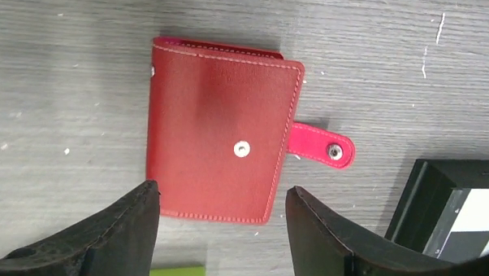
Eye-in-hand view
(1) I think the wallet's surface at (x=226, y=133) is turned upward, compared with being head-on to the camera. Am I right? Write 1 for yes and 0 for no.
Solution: 0
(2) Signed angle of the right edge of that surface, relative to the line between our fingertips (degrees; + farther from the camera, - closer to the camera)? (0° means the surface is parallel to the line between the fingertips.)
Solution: 6
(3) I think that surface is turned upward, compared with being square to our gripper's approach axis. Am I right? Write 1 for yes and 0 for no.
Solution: 1
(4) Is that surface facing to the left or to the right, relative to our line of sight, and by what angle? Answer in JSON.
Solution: {"direction": "right", "degrees": 6}
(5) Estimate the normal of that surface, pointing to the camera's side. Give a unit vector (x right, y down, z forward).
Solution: (0.15, 0.42, -0.90)
